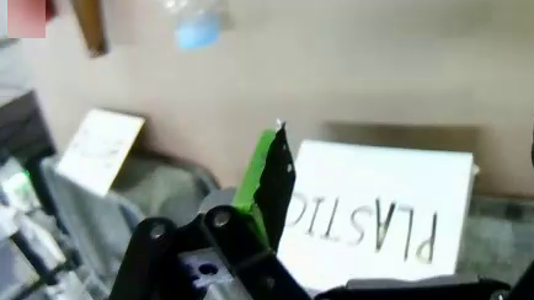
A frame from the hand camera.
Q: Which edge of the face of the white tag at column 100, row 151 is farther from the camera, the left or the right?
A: Left.
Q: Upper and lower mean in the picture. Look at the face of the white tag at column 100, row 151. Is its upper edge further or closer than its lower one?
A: Further.
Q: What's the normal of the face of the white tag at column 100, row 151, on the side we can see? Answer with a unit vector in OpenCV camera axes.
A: (-0.53, -0.48, -0.70)
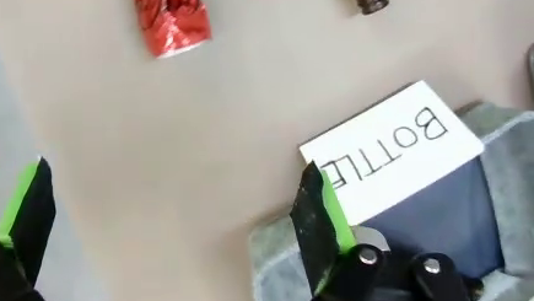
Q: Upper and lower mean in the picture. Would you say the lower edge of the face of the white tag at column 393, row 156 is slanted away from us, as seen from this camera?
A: No.
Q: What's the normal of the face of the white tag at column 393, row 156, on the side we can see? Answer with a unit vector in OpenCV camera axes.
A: (-0.29, -0.62, -0.73)
